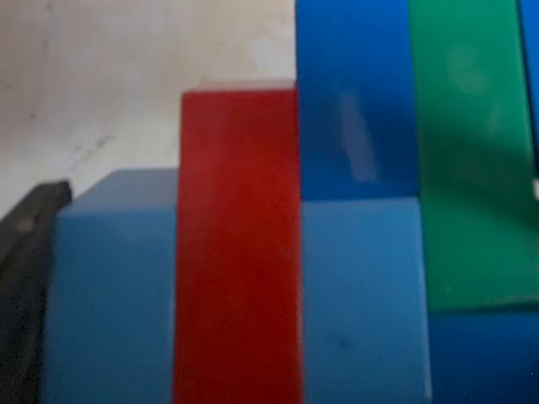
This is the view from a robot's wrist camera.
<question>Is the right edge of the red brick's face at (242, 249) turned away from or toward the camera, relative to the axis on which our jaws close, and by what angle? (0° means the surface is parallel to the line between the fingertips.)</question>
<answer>2° away</answer>
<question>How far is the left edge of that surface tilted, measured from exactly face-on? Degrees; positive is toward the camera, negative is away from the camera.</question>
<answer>-5</answer>
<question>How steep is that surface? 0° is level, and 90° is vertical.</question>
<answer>36°</answer>
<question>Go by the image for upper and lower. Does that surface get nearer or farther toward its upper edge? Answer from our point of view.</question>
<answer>nearer</answer>
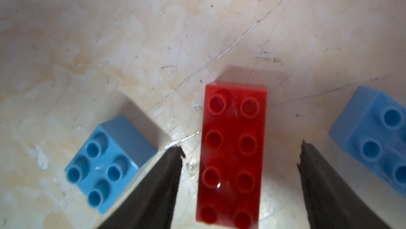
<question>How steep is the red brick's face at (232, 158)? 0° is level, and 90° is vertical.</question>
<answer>1°</answer>
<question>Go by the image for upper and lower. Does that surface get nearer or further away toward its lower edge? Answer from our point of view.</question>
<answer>further away</answer>
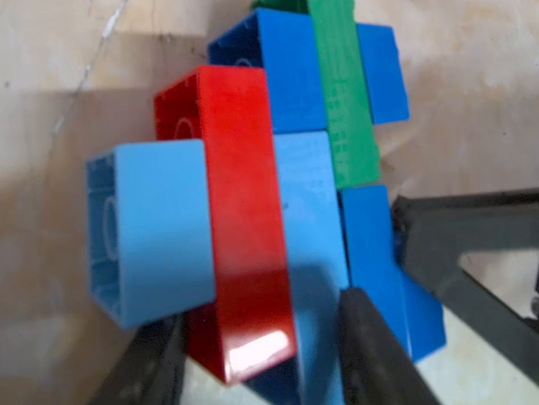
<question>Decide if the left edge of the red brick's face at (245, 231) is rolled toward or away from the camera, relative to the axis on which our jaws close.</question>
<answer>toward</answer>
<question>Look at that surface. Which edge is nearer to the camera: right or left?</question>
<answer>left</answer>
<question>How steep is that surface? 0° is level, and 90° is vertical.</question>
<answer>3°</answer>
